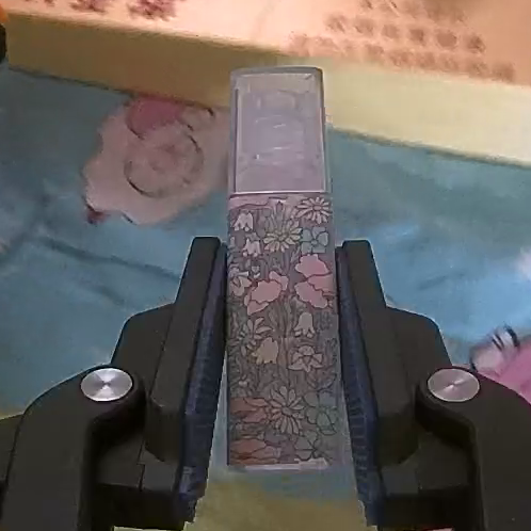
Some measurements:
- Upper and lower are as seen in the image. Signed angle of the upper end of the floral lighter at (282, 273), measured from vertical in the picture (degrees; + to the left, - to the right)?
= 1
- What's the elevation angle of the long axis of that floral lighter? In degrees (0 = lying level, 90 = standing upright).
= 7°
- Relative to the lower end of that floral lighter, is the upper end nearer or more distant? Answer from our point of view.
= more distant
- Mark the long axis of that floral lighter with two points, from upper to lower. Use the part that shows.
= (280, 69) and (284, 474)
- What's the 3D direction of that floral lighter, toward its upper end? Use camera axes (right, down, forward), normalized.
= [0.00, -0.94, 0.34]
